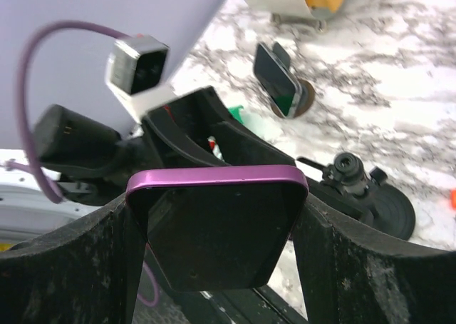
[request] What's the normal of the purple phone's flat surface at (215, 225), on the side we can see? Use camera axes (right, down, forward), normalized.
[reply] x=0.02, y=0.74, z=-0.68
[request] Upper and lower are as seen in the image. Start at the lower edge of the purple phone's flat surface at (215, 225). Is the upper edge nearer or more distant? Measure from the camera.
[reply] Nearer.
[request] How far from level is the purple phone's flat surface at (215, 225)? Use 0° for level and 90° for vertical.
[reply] 73 degrees.
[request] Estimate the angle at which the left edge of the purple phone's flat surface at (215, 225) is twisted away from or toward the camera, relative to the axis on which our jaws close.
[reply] Toward the camera by 1 degree.
